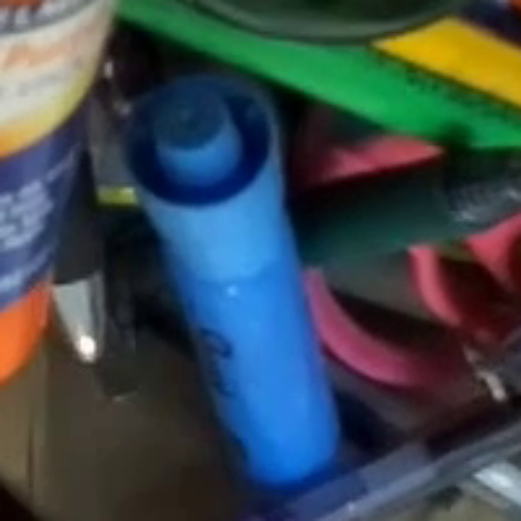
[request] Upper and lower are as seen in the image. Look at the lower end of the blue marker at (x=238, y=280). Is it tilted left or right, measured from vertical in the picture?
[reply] right
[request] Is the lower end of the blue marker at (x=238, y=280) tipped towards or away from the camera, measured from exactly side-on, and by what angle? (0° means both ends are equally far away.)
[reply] away from the camera by 64°
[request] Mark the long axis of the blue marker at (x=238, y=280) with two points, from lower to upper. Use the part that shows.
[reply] (x=297, y=490) and (x=181, y=79)
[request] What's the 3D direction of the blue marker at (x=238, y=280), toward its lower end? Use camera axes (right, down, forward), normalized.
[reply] x=0.11, y=0.46, z=0.88
